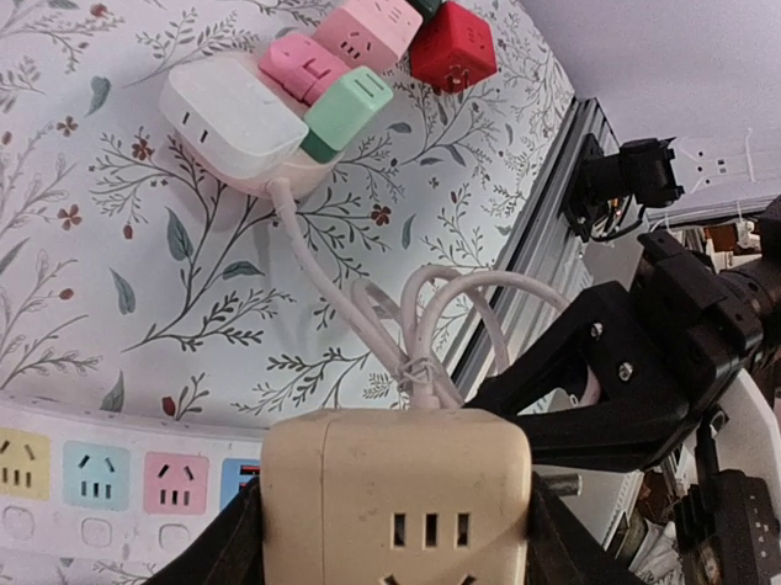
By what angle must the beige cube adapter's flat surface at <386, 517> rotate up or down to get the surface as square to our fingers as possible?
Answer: turn it down by 38°
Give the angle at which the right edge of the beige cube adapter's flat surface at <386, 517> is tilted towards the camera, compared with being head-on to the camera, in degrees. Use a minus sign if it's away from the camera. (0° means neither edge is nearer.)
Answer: 2
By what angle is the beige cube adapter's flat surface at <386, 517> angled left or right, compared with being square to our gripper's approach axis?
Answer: left by 1°
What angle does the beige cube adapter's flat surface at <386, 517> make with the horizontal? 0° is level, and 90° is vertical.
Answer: 40°
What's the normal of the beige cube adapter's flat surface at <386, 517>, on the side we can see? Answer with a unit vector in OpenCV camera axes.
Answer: (-0.02, -0.21, -0.98)
